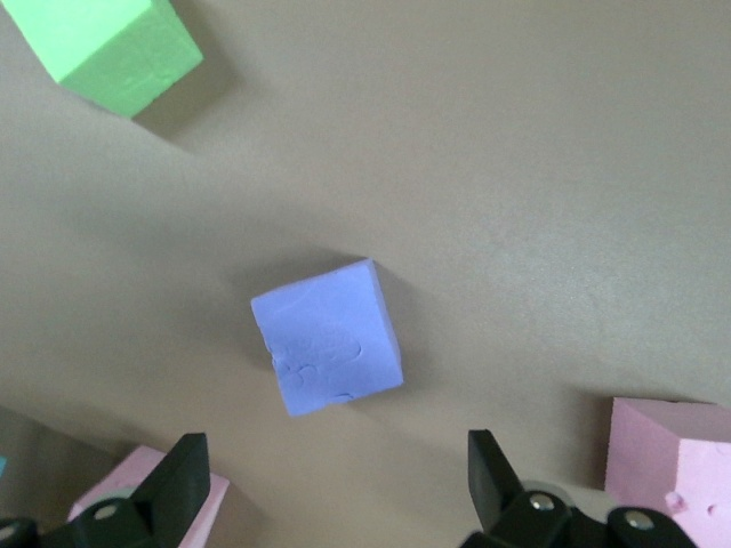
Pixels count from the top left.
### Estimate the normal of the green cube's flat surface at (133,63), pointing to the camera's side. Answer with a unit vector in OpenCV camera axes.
(0.59, 0.81, 0.04)

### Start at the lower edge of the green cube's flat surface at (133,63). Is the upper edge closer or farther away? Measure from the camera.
closer

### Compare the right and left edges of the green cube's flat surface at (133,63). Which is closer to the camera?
the left edge

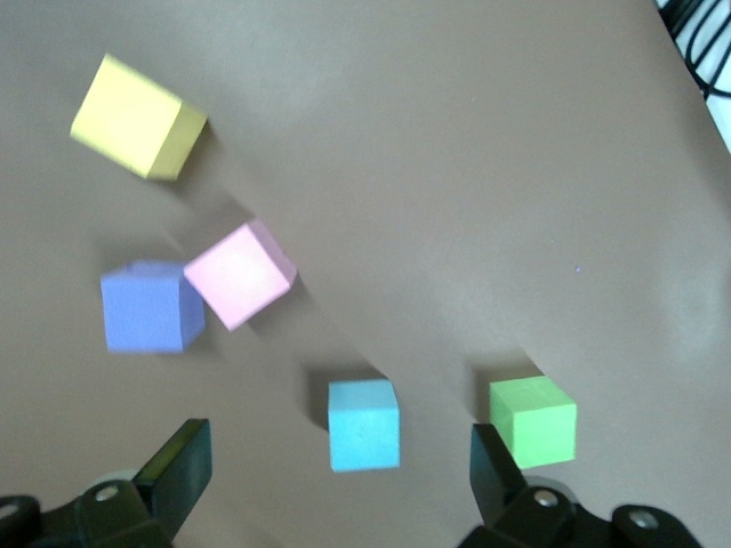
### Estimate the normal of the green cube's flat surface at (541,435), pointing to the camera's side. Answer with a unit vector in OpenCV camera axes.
(0.07, 0.21, -0.97)

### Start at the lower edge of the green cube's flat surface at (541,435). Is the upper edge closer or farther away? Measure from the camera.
closer

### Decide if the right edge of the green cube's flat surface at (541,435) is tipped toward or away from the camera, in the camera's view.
away from the camera

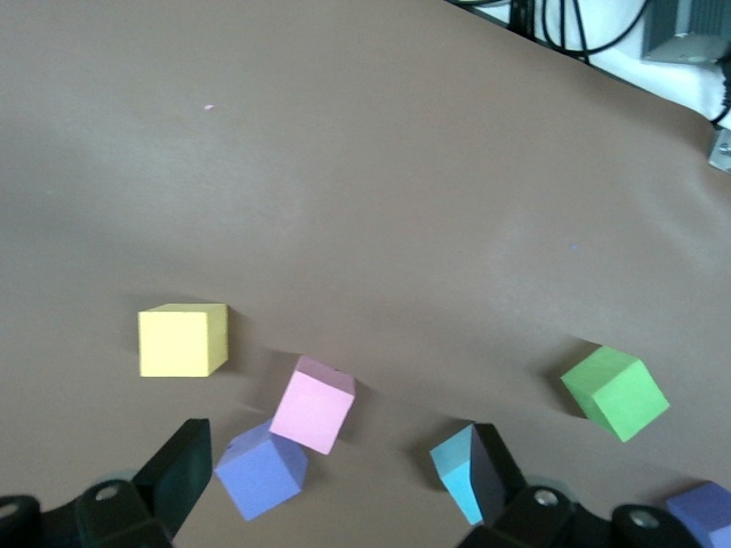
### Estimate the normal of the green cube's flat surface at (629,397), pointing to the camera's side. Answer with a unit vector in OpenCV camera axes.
(0.05, 0.07, -1.00)

